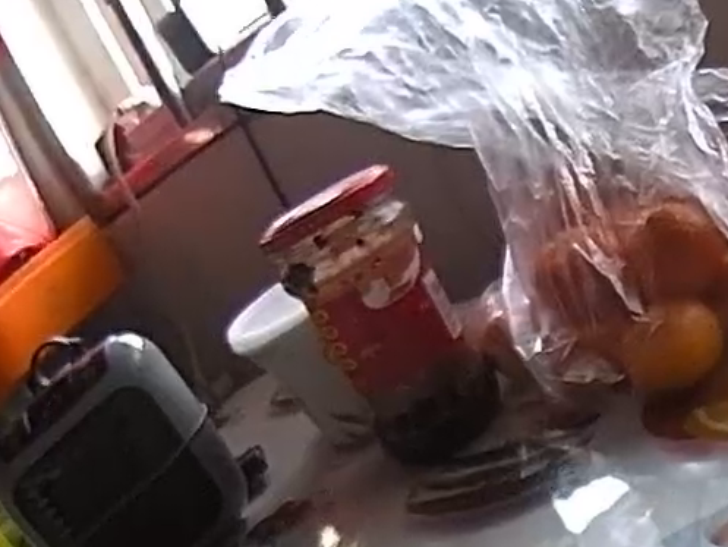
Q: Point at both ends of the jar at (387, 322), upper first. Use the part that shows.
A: (318, 191) and (459, 452)
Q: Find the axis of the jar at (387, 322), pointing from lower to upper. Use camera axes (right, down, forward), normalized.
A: (-0.48, -0.86, -0.19)
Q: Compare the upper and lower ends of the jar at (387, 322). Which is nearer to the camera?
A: upper
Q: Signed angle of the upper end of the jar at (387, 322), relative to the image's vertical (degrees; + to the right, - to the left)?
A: -28
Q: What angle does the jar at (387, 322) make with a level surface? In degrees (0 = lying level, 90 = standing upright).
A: 88°
